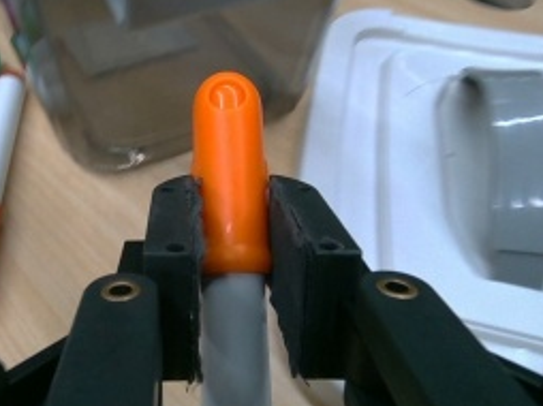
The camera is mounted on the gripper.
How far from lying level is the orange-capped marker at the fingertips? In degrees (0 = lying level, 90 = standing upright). 14 deg
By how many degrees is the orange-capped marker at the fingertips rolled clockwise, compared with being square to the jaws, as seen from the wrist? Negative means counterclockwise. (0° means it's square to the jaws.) 3
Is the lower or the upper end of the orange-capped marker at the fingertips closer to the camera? Lower
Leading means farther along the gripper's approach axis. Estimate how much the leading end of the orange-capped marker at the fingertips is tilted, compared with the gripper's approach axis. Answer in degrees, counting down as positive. -46
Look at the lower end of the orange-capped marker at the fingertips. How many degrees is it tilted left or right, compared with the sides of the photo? 0 deg
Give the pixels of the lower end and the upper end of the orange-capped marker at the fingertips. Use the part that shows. (234, 273) and (235, 72)
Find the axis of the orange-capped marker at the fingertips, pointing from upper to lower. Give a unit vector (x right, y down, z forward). [0.03, 0.91, -0.41]
